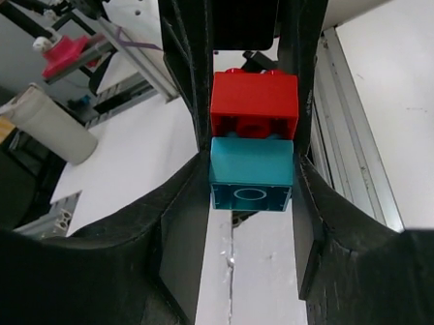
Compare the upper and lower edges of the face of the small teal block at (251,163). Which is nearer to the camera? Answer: The lower edge
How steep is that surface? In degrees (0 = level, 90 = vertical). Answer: 35 deg
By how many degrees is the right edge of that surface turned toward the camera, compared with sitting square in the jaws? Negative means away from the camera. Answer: -2
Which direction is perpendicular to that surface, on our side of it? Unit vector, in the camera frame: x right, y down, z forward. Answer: x=-0.08, y=-0.35, z=-0.93
